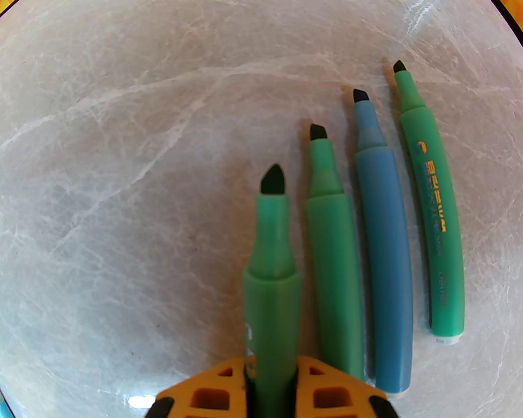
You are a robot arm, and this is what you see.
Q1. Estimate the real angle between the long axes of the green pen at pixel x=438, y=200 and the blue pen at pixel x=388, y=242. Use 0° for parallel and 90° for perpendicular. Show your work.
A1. Ends: upper x=395, y=61; lower x=446, y=345
Axis, lower to upper (right, down, forward): [-0.17, -0.98, 0.09]
Other ends: upper x=358, y=88; lower x=388, y=396
Other axis, lower to upper: [-0.11, -0.99, 0.12]
Result: 3°

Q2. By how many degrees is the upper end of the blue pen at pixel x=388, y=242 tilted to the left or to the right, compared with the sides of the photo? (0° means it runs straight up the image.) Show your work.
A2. Ends: upper x=358, y=88; lower x=388, y=396
Result: 6° to the left

